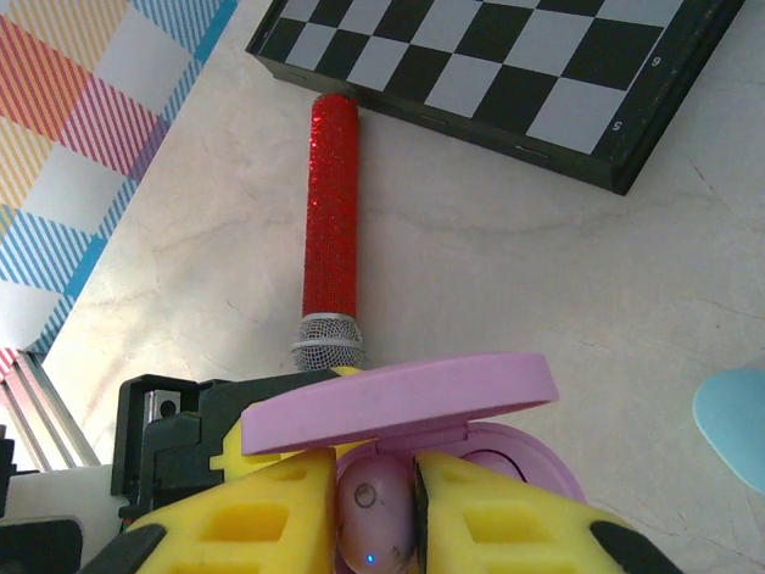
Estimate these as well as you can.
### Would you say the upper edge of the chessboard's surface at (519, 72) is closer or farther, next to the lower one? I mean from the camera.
farther

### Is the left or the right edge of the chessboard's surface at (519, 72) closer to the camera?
right

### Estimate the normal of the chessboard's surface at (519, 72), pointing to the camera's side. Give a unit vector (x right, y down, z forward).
[-0.48, -0.25, -0.84]

